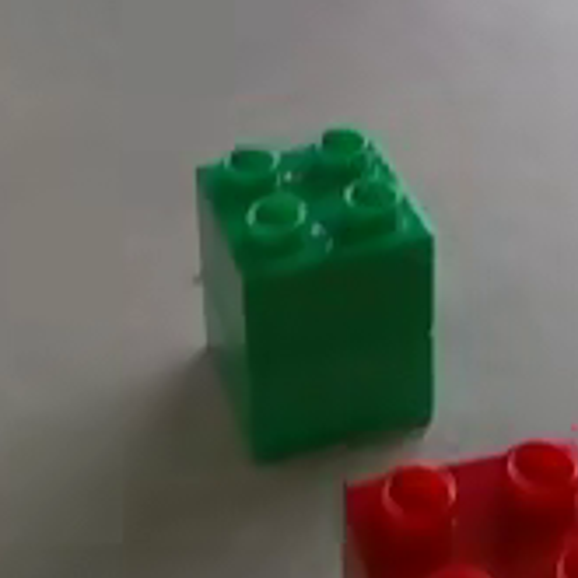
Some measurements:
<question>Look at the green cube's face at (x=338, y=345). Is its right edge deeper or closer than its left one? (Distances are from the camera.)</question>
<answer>deeper</answer>
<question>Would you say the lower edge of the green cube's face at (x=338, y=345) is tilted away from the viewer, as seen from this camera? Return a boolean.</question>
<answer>true</answer>
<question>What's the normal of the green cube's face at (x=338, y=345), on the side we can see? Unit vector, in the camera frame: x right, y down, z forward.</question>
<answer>[0.24, 0.62, -0.75]</answer>
